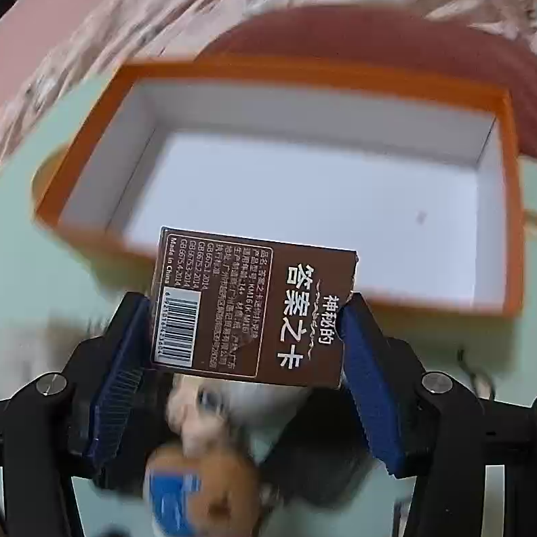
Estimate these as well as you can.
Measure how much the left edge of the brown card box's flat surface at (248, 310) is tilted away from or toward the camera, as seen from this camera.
Toward by 3 degrees
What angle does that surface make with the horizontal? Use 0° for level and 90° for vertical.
22 degrees
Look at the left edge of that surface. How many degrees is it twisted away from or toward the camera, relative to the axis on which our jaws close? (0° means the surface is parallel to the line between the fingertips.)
Toward by 2 degrees
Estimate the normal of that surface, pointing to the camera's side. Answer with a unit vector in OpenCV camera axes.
(0.10, -0.08, -0.99)
